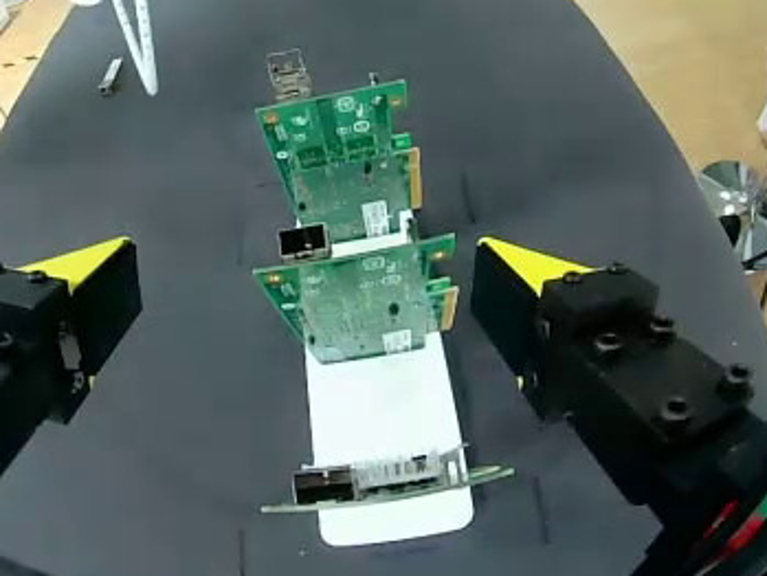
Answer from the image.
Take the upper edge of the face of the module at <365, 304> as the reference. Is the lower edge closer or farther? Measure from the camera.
farther
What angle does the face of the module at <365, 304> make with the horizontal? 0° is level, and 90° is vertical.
90 degrees
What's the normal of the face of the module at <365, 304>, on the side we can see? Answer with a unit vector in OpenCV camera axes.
(0.16, 0.90, -0.40)
